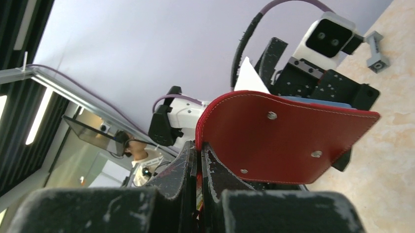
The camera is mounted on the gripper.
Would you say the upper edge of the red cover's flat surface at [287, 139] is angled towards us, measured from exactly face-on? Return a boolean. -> True
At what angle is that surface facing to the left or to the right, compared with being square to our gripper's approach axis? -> Right by 1°
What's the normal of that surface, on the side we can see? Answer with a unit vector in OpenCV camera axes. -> (0.03, 0.62, -0.78)
